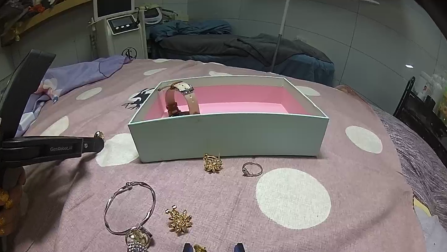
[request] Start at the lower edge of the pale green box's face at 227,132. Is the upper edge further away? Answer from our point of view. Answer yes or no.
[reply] no
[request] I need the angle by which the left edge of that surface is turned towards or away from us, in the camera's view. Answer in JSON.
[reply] {"direction": "towards", "degrees": 4}
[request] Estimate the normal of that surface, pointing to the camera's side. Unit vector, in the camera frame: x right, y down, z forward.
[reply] x=0.05, y=0.46, z=-0.89
